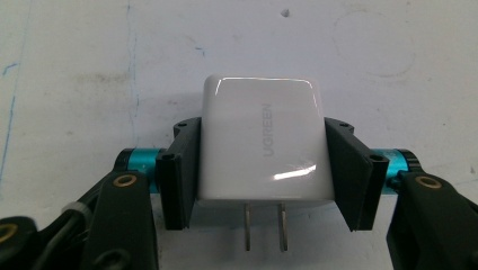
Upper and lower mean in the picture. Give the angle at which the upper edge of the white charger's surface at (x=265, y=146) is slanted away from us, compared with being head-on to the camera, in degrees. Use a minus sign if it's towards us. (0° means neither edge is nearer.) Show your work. Normal (right, down, forward): x=0.05, y=-0.34, z=-0.94
Result: 18
